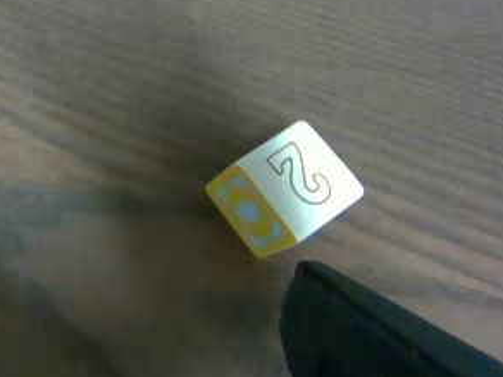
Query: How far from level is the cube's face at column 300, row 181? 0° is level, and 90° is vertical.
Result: 4°.
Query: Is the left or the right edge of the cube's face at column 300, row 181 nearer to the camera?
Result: Left.
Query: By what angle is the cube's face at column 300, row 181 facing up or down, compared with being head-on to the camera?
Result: 17° up.
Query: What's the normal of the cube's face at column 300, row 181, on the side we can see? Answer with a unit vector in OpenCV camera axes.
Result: (0.35, -0.25, -0.90)
